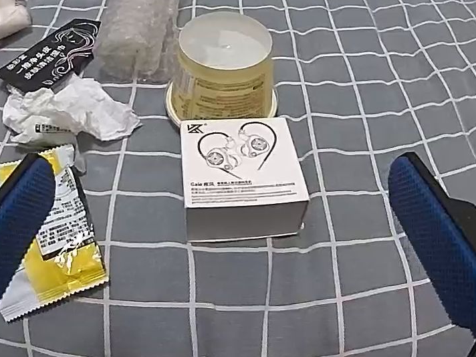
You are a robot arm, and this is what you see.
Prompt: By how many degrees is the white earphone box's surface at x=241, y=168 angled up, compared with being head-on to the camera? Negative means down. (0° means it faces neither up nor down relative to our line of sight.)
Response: 40

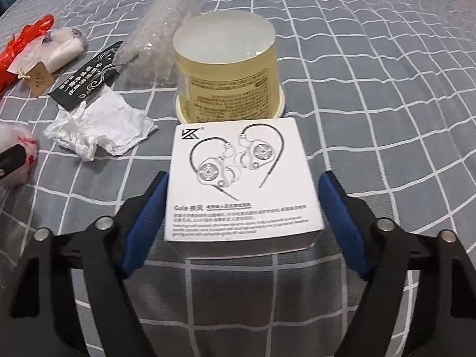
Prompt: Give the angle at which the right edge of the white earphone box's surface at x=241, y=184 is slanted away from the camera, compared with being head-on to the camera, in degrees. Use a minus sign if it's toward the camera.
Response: -2

